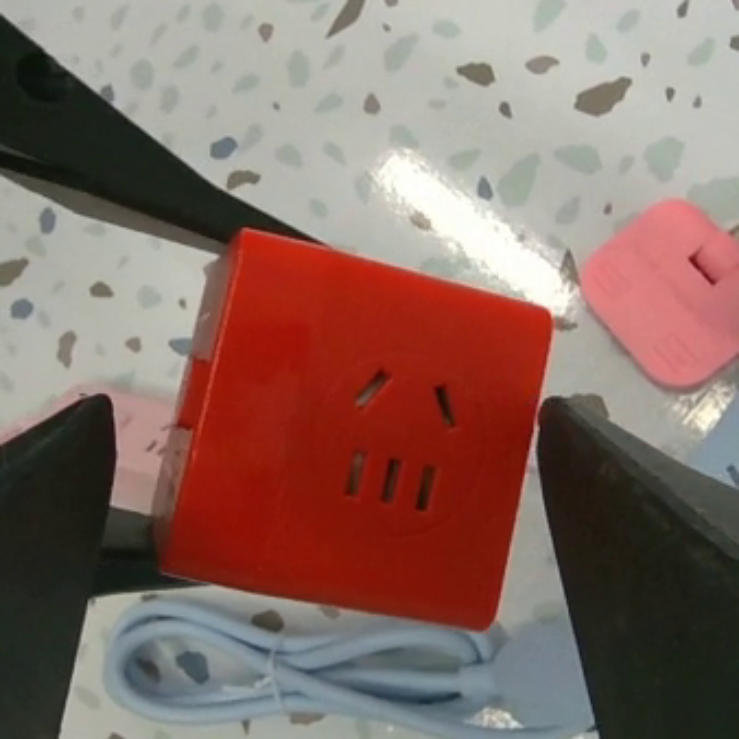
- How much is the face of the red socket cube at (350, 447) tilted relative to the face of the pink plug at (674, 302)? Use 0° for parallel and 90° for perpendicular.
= 35°
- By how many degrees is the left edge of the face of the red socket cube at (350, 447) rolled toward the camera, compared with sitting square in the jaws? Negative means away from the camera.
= 12
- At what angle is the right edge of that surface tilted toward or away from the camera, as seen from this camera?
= 13° away
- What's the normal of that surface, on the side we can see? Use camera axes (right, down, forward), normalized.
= x=0.25, y=-0.02, z=-0.97
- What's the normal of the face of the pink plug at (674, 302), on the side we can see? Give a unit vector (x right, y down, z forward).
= x=-0.33, y=-0.15, z=-0.93
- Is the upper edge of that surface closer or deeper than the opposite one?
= Deeper
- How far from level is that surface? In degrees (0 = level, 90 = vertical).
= 1°
